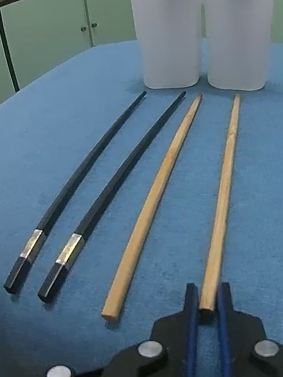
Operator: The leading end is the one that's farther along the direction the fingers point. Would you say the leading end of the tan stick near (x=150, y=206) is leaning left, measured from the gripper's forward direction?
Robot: No
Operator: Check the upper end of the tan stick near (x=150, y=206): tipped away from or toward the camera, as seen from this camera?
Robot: Away
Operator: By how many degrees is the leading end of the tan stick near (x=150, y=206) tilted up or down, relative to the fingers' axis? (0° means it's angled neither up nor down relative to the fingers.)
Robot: 32° up
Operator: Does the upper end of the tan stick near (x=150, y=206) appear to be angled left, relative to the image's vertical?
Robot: No
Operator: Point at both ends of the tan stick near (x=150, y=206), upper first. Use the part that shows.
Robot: (x=199, y=93) and (x=108, y=321)
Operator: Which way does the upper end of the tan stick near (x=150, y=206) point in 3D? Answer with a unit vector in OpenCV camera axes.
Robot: (0.30, -0.64, 0.71)
